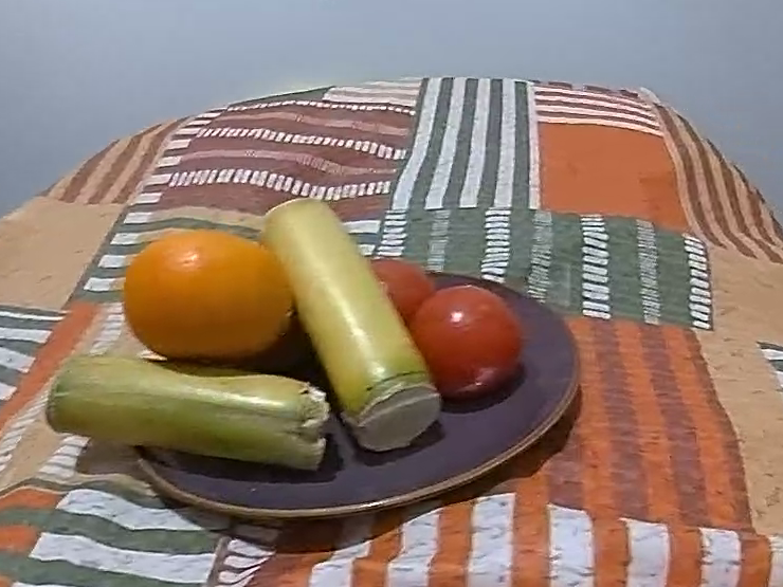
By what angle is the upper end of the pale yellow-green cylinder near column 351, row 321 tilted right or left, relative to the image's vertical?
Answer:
25 deg left
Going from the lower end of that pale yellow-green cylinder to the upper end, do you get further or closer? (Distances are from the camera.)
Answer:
further
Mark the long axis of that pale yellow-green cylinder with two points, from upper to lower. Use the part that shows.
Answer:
column 291, row 200 and column 406, row 445
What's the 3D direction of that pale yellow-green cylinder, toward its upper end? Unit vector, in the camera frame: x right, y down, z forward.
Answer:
x=-0.37, y=-0.76, z=0.54
